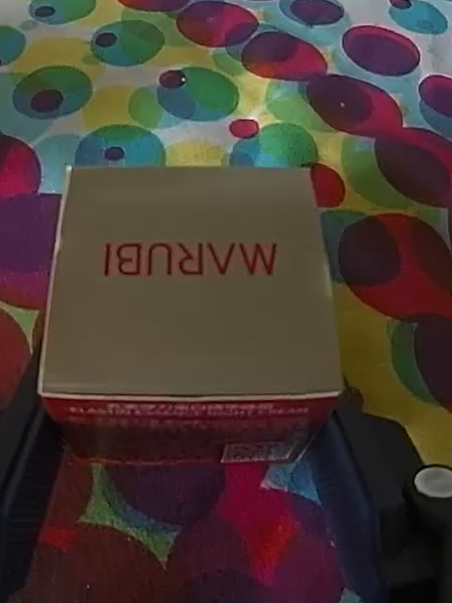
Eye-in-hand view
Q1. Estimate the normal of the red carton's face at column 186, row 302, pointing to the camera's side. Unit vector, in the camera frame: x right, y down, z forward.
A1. (0.04, -0.44, -0.90)

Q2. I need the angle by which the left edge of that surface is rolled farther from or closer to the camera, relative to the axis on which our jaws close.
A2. Farther from the camera by 1 degree.

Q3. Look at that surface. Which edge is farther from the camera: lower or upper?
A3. The upper edge.

